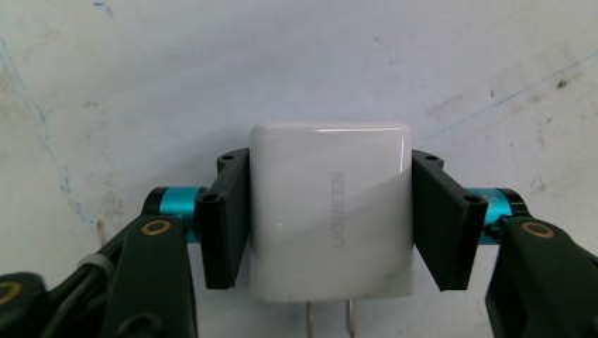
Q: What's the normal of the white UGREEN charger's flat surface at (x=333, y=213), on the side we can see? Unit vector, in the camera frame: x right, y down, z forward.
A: x=0.04, y=0.02, z=-1.00
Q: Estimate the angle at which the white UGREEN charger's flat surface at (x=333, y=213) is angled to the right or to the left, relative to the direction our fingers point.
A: Right by 2 degrees.
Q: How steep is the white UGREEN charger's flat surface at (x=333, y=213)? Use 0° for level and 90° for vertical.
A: 6 degrees.
